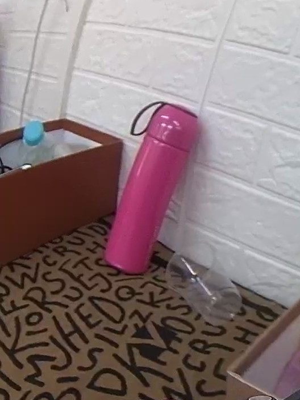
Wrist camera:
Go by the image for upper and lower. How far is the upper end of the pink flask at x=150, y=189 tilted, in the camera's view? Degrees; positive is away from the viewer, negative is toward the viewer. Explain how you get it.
Ends: upper x=184, y=109; lower x=124, y=271
Axis, lower to upper (right, down, forward): [0.35, -0.92, -0.20]
Result: -10
